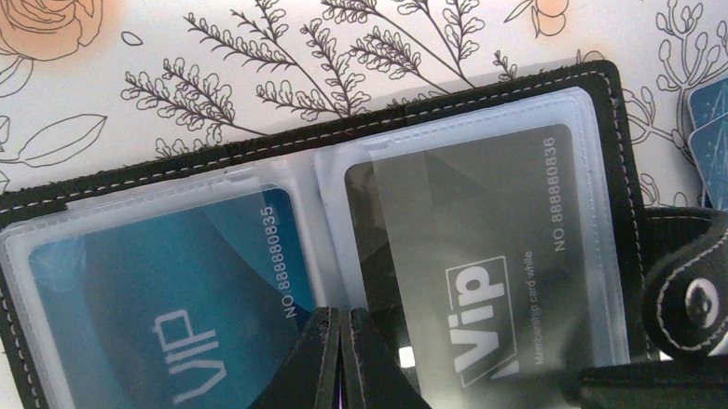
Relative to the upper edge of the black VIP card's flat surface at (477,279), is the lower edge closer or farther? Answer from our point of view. farther
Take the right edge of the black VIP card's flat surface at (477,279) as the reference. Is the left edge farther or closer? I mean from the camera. closer
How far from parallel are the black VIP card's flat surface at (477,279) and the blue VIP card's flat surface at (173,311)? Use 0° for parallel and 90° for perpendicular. 2 deg
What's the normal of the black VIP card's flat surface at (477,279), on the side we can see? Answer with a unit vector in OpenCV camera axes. [0.20, 0.11, -0.97]
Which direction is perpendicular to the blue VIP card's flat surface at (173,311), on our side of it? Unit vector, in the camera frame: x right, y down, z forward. [0.22, 0.10, -0.97]
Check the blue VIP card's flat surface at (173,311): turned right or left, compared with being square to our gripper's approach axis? right
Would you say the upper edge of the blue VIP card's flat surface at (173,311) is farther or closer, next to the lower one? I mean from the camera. closer
